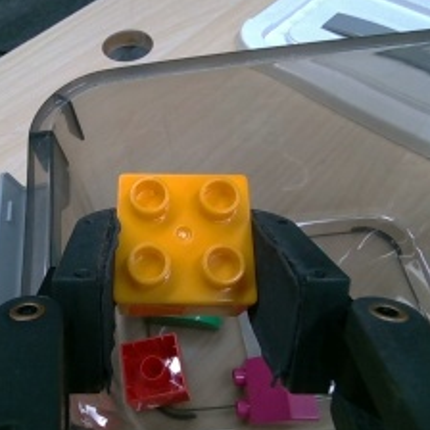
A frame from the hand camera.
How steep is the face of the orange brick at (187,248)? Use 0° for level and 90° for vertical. 7°
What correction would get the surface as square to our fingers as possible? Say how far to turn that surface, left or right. turn it left by 1°
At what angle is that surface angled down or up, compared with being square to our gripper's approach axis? up by 45°
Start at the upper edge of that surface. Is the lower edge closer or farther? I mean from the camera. closer
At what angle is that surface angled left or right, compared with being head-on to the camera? right by 6°
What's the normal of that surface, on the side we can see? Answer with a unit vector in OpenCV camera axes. [0.16, -0.48, -0.87]
